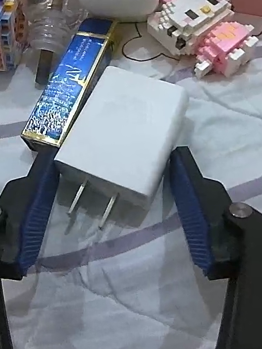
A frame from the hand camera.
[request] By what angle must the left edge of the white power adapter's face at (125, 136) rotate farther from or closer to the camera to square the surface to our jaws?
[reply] turn it 6 deg closer to the camera
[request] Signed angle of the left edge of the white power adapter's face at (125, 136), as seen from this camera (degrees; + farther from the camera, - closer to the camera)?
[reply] 4
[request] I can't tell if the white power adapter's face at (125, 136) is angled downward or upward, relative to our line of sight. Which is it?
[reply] upward
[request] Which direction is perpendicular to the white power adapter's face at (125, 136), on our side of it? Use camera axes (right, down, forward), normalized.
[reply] [-0.04, -0.31, -0.95]
